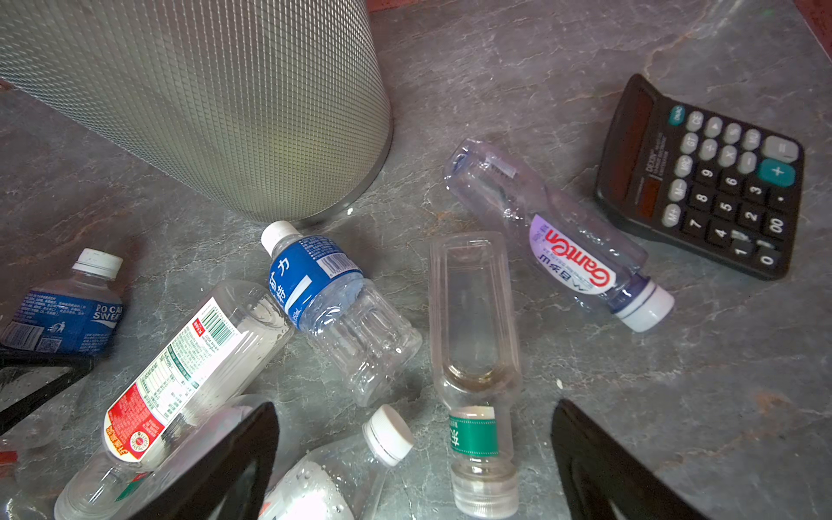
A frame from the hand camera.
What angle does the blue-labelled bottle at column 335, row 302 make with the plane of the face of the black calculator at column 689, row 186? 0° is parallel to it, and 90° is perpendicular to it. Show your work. Ends: upper column 265, row 228; lower column 401, row 372
Axis, lower to upper (right, down, forward): [-0.74, -0.62, 0.27]
Other normal: [-0.06, -0.25, -0.97]
Result: 4 degrees
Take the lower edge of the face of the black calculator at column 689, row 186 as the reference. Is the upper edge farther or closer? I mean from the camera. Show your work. Normal (right, down, forward): [-0.06, -0.25, -0.97]
Result: farther
